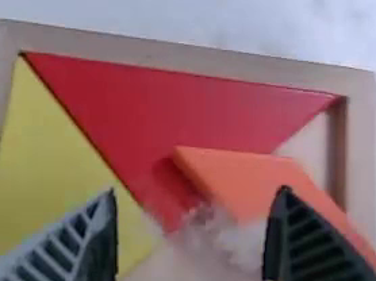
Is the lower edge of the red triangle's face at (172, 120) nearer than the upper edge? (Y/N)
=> Y
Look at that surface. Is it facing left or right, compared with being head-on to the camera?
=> right
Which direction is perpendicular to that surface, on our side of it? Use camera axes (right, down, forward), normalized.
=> (0.17, -0.26, -0.95)
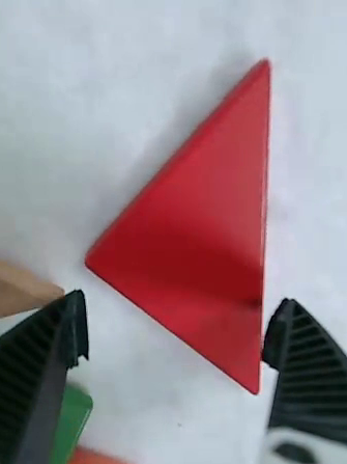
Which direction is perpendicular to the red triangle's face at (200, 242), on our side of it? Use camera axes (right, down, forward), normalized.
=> (0.04, 0.37, -0.93)
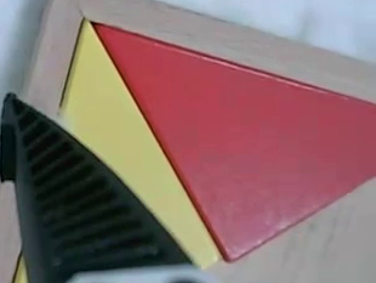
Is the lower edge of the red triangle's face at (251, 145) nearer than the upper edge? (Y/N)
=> N
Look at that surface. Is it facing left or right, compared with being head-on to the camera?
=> right
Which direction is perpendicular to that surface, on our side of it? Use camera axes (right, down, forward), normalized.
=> (0.38, 0.14, -0.92)
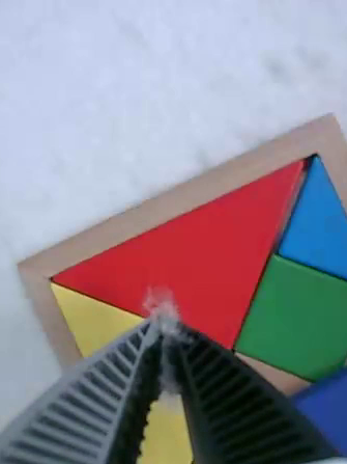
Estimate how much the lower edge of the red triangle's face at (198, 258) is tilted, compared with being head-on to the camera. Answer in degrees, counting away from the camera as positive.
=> 4
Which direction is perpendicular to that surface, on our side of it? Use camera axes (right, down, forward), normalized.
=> (-0.19, 0.01, -0.98)
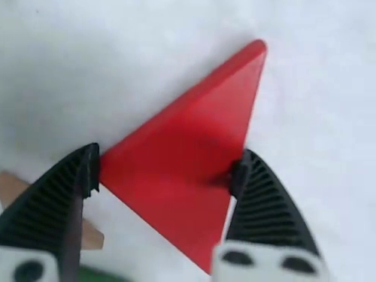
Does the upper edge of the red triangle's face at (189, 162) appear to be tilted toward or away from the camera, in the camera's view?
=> toward the camera
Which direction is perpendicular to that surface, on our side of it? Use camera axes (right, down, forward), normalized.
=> (0.09, 0.61, -0.78)
